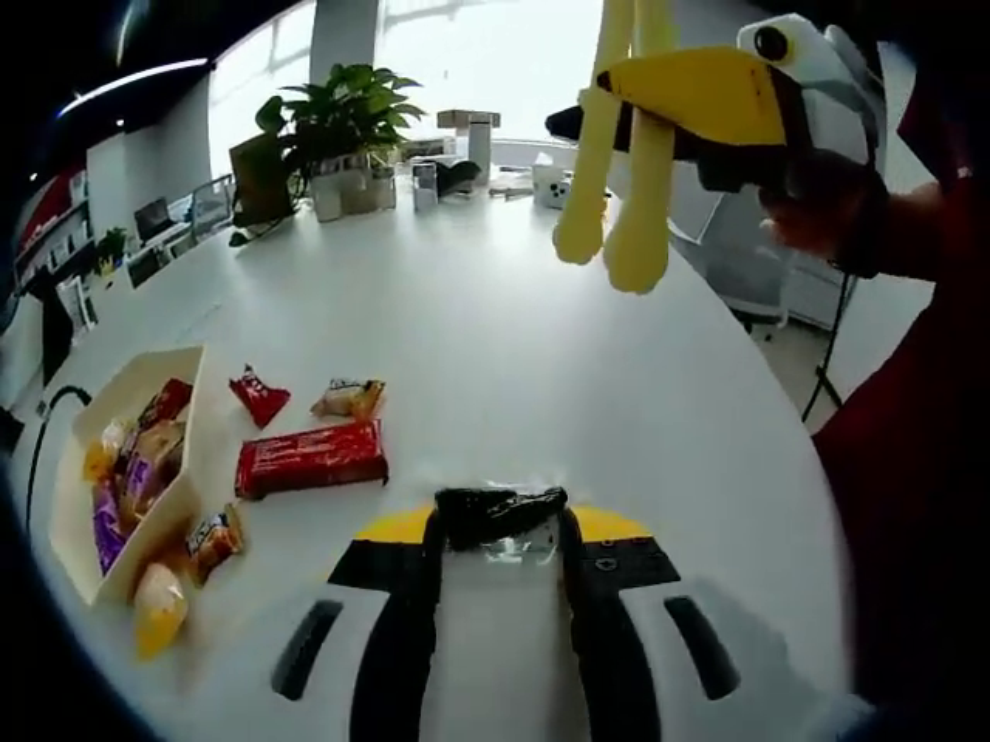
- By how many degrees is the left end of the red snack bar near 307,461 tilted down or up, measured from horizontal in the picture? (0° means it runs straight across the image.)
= Down by 9 degrees
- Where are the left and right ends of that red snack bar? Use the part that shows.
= 230,471 and 385,447
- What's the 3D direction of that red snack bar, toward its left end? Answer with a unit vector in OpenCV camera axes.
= (-0.96, 0.19, -0.22)
